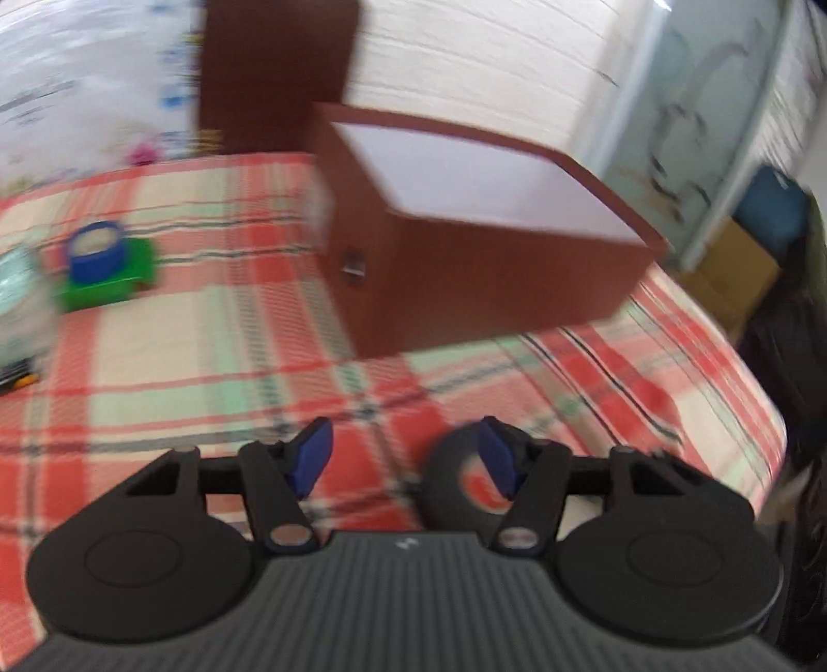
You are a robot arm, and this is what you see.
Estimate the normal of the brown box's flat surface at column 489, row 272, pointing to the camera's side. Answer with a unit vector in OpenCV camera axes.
x=0.35, y=0.77, z=-0.53

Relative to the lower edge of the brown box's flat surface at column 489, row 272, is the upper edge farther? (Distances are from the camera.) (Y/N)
N

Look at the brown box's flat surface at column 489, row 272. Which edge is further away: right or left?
the right edge

